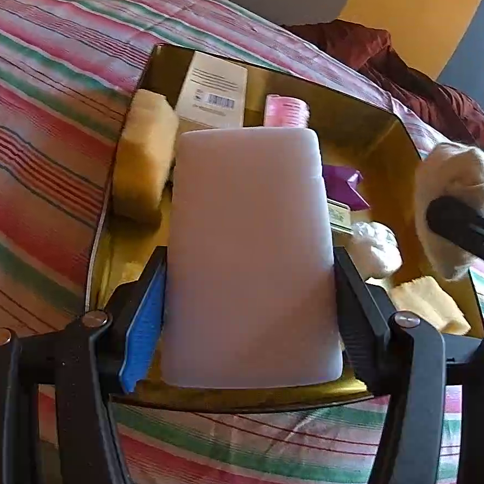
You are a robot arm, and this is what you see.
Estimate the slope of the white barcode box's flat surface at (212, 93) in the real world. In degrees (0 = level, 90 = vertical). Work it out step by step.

Normal (right, down, forward): x=0.33, y=-0.46, z=-0.82
Up: x=0.34, y=-0.46, z=-0.82
Result: 1 degree.

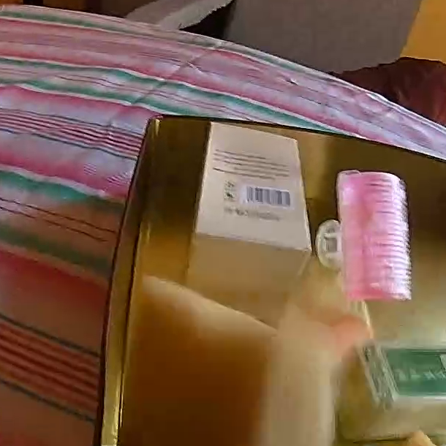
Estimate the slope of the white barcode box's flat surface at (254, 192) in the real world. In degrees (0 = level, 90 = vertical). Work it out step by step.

Normal (right, down, forward): x=0.15, y=-0.74, z=-0.65
Up: x=0.16, y=-0.74, z=-0.65
Result: 1 degree.

